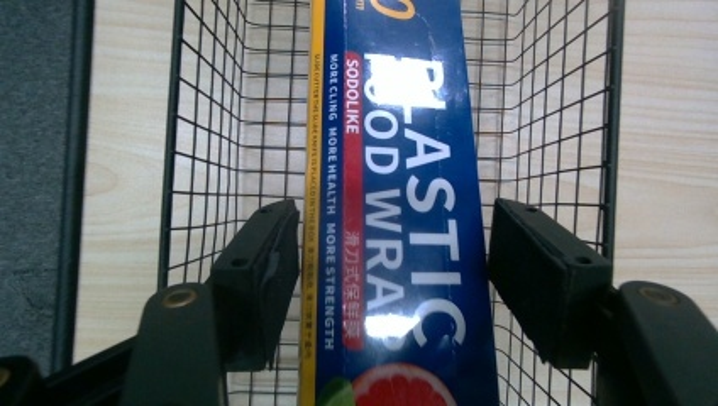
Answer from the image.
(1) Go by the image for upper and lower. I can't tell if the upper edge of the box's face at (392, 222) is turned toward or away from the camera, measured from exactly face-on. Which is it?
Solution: Away from the camera
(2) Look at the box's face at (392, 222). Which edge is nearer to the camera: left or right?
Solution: The left edge
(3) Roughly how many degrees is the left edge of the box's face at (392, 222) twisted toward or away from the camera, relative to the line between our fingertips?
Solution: 6 degrees toward the camera
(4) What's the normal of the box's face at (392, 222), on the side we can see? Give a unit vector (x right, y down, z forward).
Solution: (0.10, -0.30, -0.95)
